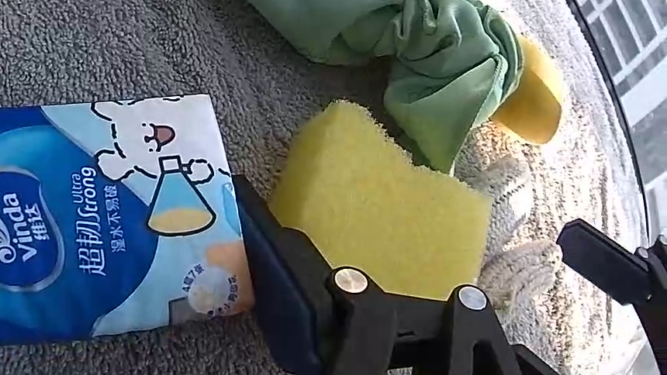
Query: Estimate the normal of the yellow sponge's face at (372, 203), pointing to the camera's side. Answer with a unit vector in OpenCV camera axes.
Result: x=0.57, y=-0.29, z=-0.77
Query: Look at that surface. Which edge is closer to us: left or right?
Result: the left edge
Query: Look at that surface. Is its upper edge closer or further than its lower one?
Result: further
